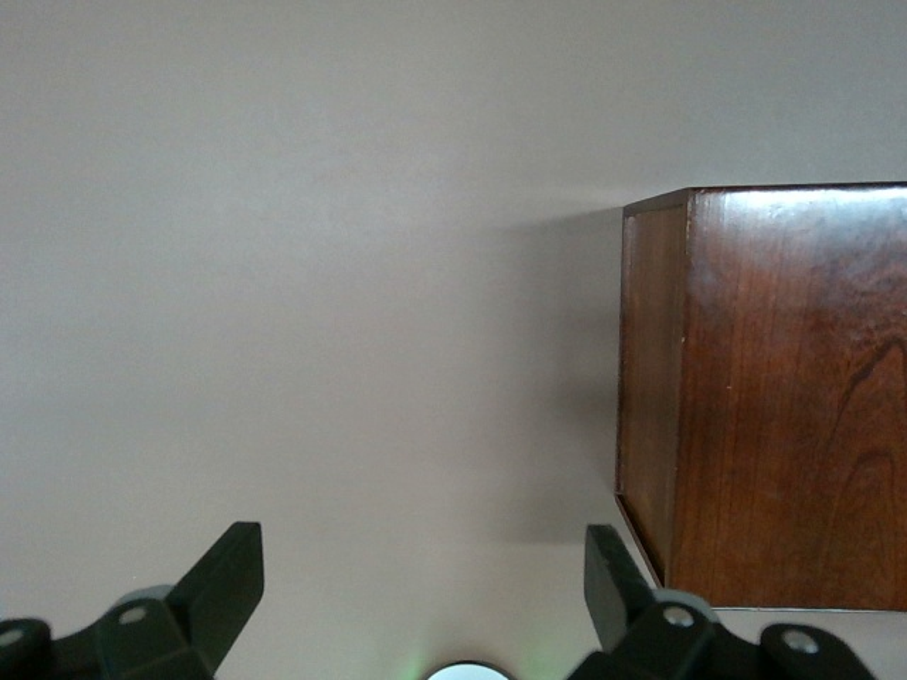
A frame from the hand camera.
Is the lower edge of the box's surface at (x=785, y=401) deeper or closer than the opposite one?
Deeper.
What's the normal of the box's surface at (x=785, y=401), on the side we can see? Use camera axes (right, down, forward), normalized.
(-0.08, 0.17, -0.98)
